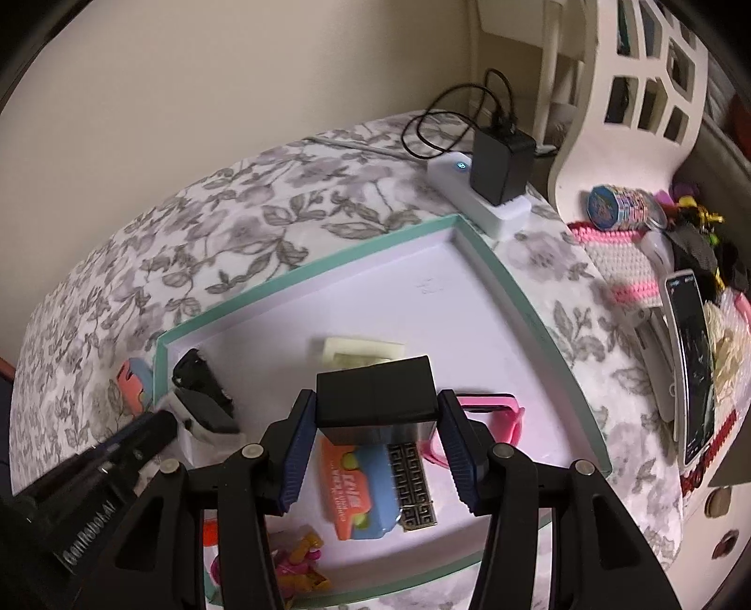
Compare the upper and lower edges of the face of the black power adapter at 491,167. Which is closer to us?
the upper edge

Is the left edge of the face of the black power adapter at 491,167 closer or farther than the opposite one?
farther

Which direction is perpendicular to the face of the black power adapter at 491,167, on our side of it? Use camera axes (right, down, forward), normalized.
[-0.84, 0.52, -0.17]

